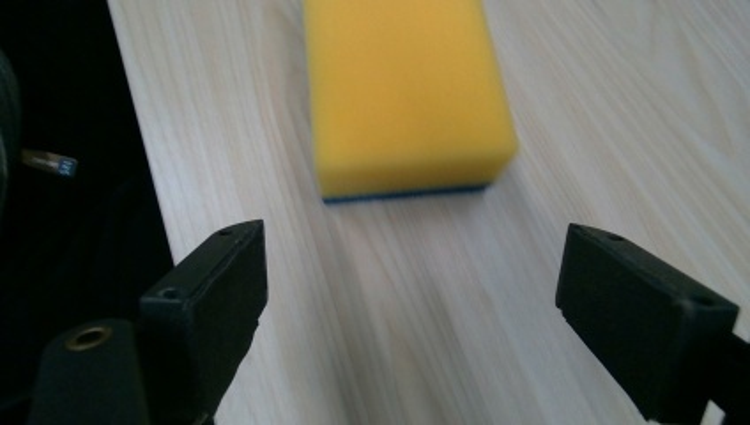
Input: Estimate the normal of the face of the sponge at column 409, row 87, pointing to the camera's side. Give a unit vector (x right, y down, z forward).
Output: [0.04, -0.28, -0.96]
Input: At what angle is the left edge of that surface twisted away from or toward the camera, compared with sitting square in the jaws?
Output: 2° toward
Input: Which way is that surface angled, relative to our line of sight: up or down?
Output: up
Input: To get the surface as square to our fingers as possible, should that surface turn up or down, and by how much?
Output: turn it 34° down
